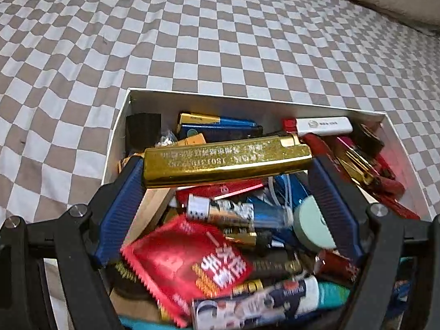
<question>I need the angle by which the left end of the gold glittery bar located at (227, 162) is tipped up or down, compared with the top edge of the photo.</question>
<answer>7° down</answer>
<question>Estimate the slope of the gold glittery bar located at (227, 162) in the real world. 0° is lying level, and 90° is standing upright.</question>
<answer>15°</answer>
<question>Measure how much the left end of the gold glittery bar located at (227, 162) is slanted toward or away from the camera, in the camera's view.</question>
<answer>2° toward</answer>
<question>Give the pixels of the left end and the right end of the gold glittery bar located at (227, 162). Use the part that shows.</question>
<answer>(142, 170) and (310, 148)</answer>
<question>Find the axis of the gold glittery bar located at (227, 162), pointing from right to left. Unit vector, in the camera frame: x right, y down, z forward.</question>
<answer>(-0.99, 0.12, 0.00)</answer>
